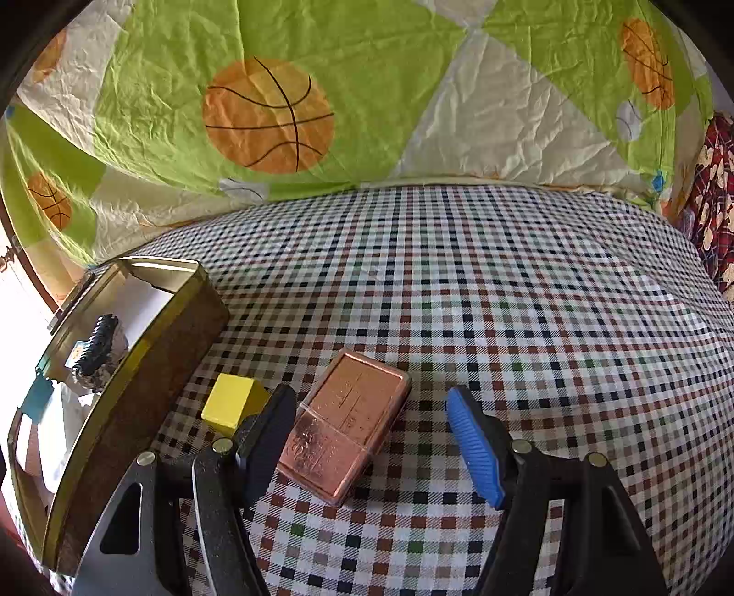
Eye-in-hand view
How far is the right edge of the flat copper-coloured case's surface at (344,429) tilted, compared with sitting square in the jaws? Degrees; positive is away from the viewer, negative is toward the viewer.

-7

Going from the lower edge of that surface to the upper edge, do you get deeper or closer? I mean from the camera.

deeper

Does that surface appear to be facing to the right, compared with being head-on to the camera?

no

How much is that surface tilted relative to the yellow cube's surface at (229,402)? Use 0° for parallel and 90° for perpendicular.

1°

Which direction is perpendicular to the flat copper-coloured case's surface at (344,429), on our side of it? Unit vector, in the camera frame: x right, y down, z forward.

x=-0.13, y=-0.70, z=-0.70

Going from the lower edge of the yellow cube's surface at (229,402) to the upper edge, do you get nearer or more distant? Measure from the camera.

more distant

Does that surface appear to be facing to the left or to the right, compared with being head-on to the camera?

to the left

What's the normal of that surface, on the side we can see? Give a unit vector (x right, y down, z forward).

x=-0.15, y=-0.70, z=-0.70

